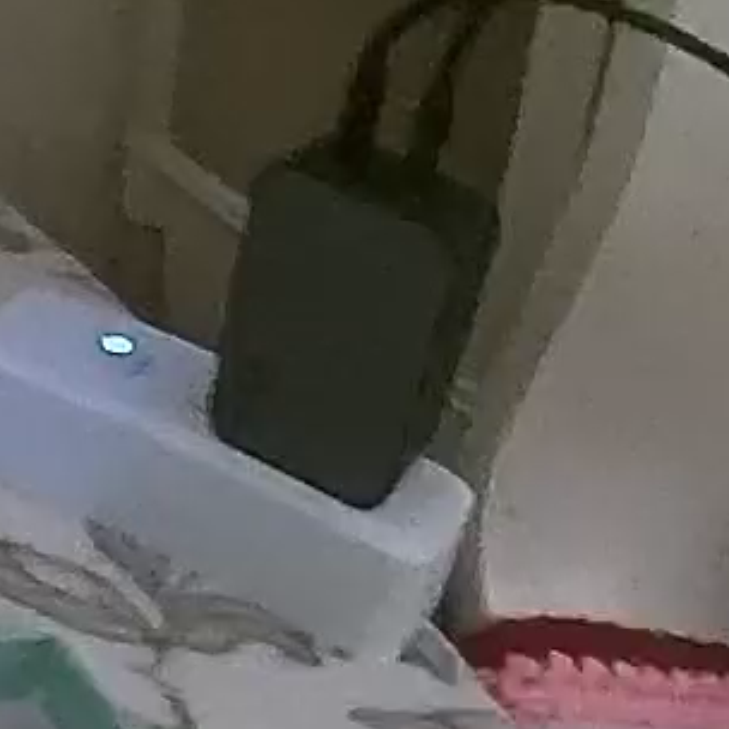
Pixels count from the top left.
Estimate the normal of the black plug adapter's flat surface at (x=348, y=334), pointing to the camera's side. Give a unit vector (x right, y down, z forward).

(-0.29, 0.34, -0.89)

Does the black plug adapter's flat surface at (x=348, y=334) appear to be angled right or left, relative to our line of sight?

left

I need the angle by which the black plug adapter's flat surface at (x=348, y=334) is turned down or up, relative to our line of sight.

20 deg down

